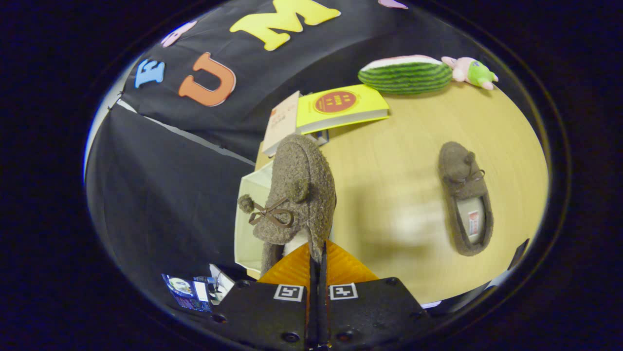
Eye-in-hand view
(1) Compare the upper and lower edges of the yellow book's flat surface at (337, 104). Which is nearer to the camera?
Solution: The lower edge
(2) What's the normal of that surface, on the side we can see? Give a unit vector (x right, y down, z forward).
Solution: [-0.35, -0.42, -0.84]
